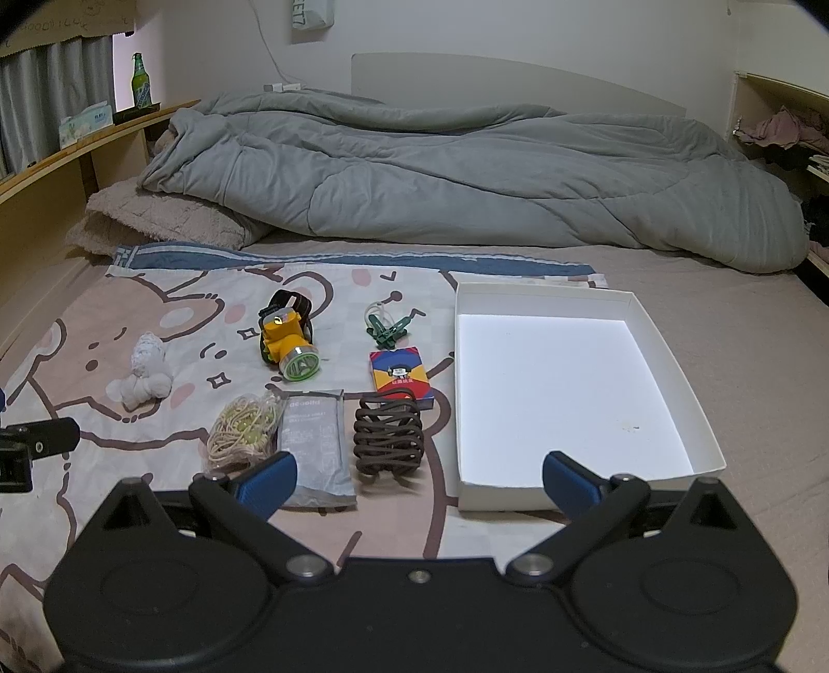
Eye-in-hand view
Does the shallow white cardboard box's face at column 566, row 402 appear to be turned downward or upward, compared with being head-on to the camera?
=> upward
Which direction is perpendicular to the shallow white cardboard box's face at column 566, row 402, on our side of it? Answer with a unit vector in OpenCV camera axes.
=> (-0.02, -0.79, -0.62)
